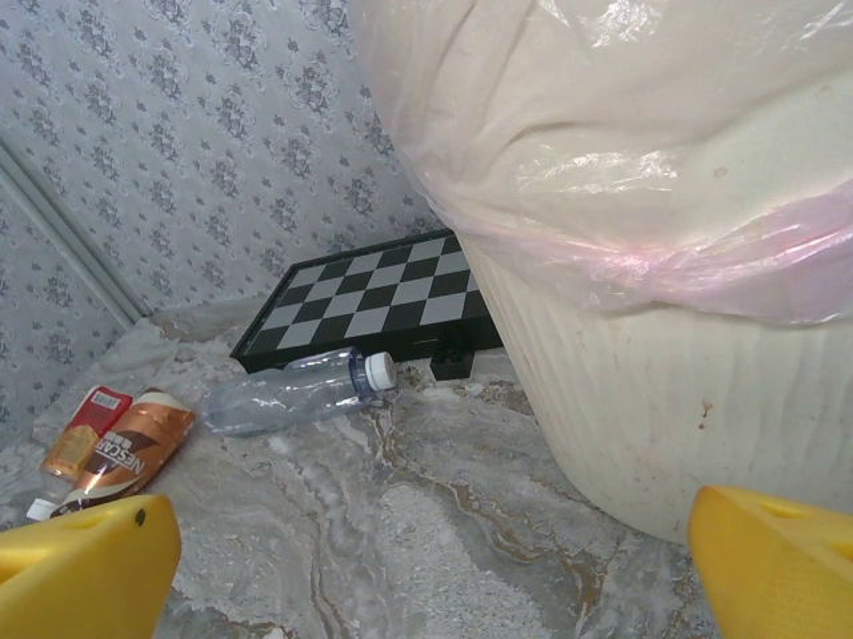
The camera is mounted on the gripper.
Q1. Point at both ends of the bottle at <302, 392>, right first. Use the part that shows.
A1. <394, 366> and <202, 420>

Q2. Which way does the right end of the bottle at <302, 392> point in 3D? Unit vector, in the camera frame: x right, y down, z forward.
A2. [0.95, -0.28, -0.17]

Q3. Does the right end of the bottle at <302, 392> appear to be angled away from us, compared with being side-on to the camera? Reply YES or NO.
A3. NO

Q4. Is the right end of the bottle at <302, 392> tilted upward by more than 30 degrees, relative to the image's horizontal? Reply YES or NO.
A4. NO

